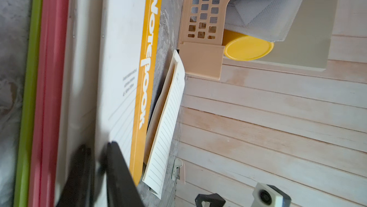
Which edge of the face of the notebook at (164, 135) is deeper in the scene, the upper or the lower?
The lower edge
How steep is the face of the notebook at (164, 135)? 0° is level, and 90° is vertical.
2°
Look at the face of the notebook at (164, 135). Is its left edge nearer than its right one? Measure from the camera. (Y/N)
Y
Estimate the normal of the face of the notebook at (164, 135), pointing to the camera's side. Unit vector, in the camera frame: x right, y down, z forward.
x=0.97, y=0.21, z=-0.14
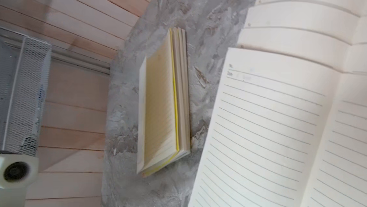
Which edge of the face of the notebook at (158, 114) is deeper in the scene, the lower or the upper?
The upper edge
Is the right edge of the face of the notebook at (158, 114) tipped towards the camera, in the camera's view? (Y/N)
Y
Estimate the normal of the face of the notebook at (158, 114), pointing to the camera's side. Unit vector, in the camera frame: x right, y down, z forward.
x=-0.86, y=-0.23, z=-0.46
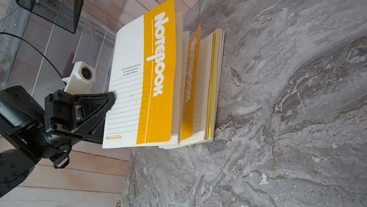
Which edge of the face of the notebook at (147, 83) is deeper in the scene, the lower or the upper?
The upper edge
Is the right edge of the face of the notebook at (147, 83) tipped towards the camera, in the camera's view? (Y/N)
Y
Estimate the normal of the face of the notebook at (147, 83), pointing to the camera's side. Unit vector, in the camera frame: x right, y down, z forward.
x=-0.54, y=-0.35, z=-0.76
